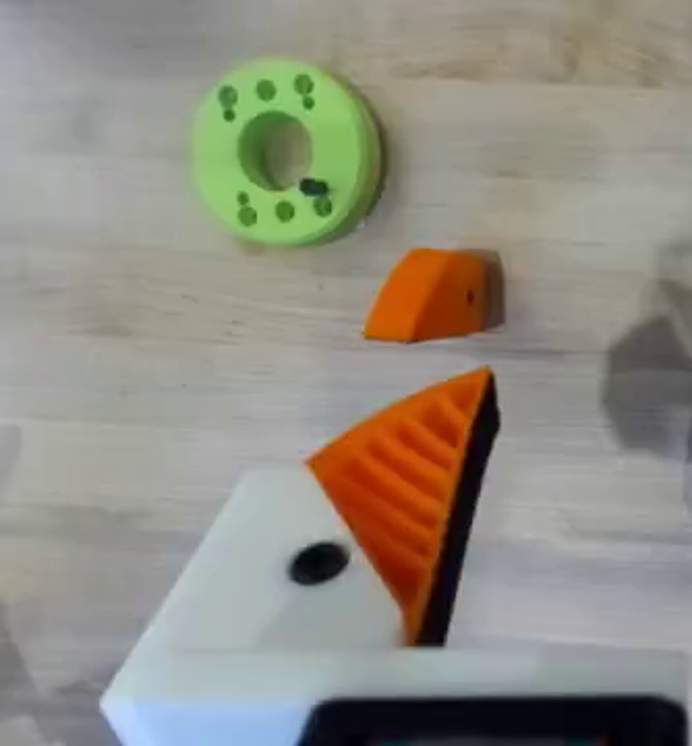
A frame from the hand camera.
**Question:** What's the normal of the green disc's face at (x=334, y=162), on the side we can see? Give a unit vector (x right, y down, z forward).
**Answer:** [-0.46, 0.10, -0.88]

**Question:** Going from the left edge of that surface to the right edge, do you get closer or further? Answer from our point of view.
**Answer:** closer

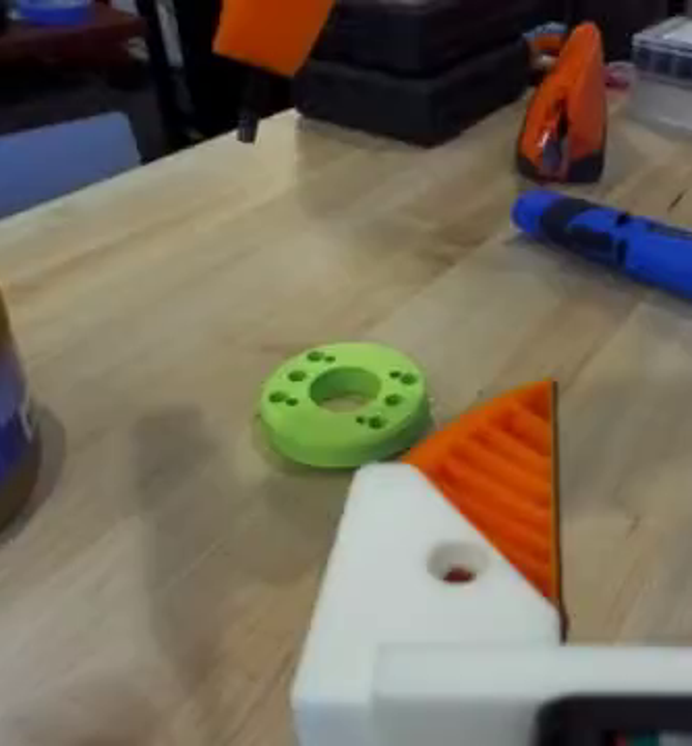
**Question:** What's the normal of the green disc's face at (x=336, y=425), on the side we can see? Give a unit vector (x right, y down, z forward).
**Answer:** [-0.10, -0.78, -0.62]

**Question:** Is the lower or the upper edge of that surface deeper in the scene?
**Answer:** the upper edge

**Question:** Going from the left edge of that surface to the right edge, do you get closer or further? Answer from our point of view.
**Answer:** closer

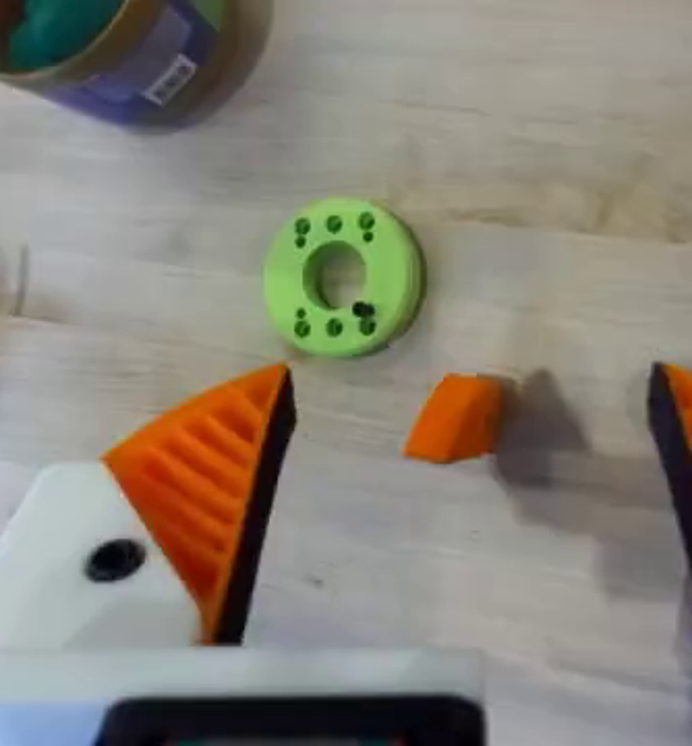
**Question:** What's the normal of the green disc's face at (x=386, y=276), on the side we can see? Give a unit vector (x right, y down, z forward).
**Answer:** [-0.41, -0.06, -0.91]

